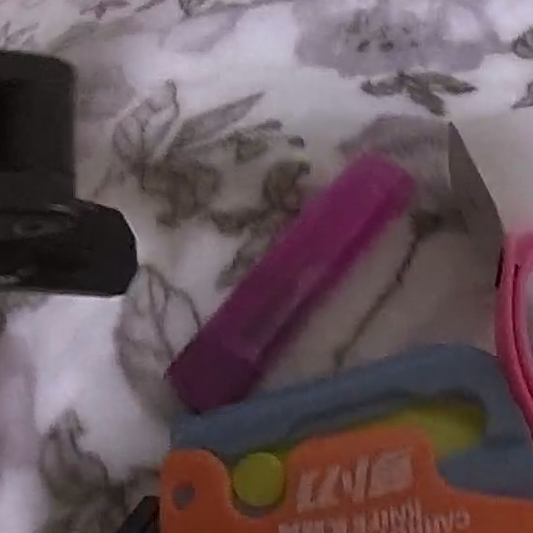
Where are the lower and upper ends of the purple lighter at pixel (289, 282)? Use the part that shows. (187, 406) and (396, 163)
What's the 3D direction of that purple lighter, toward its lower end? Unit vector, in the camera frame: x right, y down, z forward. (-0.63, 0.70, -0.35)
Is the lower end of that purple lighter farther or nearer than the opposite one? Nearer
